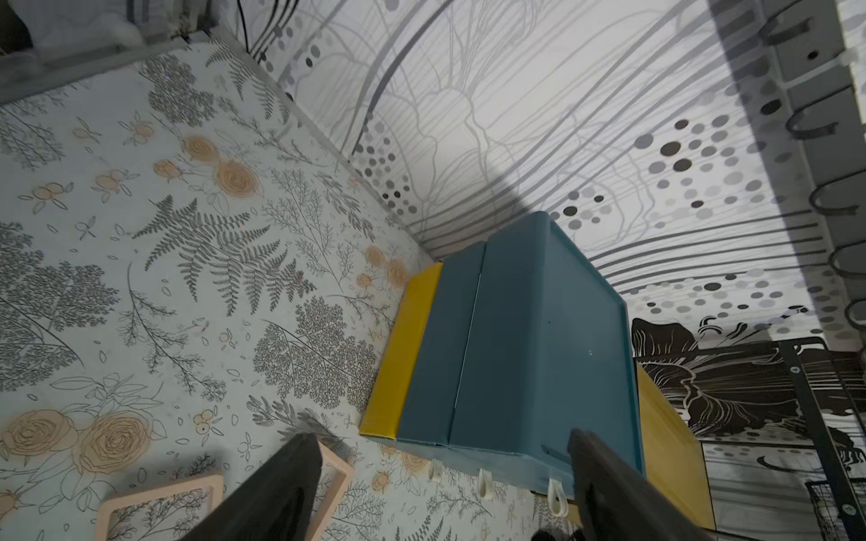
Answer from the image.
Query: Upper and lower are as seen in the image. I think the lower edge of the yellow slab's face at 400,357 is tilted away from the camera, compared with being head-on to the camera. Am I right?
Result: no
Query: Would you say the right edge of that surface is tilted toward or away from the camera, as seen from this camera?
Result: toward the camera
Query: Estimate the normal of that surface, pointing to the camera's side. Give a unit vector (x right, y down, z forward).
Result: [-0.74, -0.53, -0.42]
